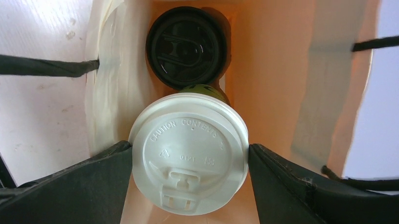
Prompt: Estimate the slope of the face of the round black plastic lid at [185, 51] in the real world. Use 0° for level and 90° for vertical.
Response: 45°

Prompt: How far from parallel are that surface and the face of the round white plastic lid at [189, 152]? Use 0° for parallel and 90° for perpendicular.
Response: 5°

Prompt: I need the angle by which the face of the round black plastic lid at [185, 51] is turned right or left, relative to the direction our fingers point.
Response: Left by 1°

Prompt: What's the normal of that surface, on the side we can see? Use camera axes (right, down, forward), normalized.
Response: [0.02, 0.29, -0.96]

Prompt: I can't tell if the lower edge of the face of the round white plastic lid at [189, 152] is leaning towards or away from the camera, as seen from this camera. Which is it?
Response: Away

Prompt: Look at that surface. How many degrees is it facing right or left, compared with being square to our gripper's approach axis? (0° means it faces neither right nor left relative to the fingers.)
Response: Left by 4°

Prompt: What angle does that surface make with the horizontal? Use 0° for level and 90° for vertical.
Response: 46°

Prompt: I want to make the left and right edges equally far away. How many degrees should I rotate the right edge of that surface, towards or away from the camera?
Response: Turn it away from the camera by 4°

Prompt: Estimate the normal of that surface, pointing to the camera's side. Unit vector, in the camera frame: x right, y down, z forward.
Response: [-0.02, 0.22, -0.98]

